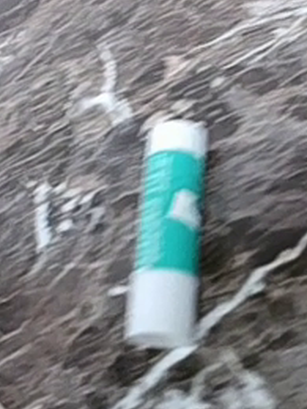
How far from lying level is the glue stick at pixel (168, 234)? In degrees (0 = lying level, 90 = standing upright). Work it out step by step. Ends: upper (181, 120); lower (157, 348)
Axis, lower to upper (right, down, forward): [0.11, -0.89, 0.45]
Up: [-0.46, -0.45, -0.77]
Result: 0 degrees
